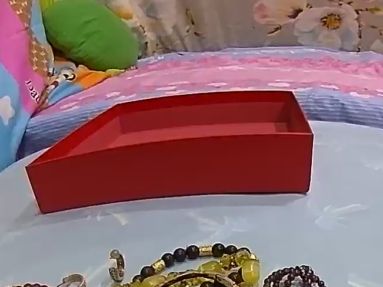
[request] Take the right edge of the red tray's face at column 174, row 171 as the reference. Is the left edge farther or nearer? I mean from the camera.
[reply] Farther
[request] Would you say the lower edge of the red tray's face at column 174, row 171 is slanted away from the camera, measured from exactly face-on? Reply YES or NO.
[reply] YES
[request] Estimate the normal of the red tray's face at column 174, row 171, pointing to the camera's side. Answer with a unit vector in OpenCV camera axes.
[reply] (-0.16, 0.33, -0.93)
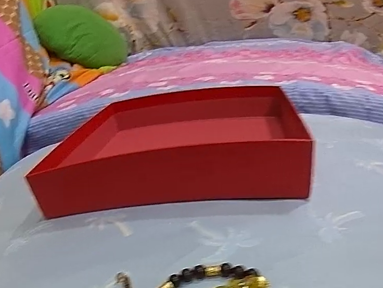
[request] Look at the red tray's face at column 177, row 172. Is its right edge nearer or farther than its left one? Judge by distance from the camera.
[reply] Nearer
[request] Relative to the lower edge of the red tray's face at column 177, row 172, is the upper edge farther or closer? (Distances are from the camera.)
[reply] Closer
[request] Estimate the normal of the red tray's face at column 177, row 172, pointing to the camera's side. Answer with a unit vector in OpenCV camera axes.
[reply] (-0.13, 0.39, -0.91)
